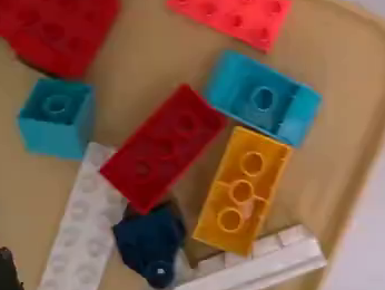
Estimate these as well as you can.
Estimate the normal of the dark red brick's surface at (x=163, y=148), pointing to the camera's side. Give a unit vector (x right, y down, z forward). (0.07, -0.07, -1.00)
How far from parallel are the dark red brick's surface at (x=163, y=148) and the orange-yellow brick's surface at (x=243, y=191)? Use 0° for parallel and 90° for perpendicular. 14°
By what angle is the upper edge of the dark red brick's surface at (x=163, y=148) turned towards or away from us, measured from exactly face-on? 3° away
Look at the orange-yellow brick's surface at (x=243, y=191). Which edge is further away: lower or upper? Lower
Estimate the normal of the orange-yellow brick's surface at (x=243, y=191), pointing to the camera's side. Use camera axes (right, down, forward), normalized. (-0.11, 0.09, -0.99)
